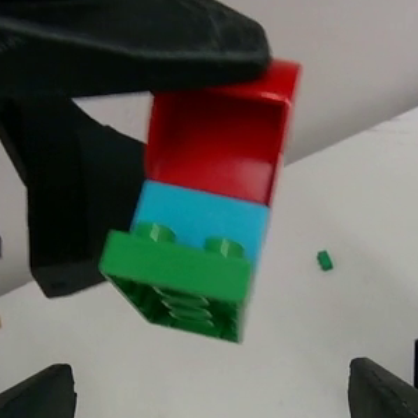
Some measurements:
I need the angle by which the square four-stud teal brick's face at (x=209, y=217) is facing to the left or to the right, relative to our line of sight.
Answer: Left by 3°.
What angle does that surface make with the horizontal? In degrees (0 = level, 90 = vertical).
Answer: 31°.
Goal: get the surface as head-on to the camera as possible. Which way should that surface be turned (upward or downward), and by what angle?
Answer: Turn it down by 25°.
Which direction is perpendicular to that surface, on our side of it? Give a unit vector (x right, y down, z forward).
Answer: (-0.05, -0.44, -0.90)
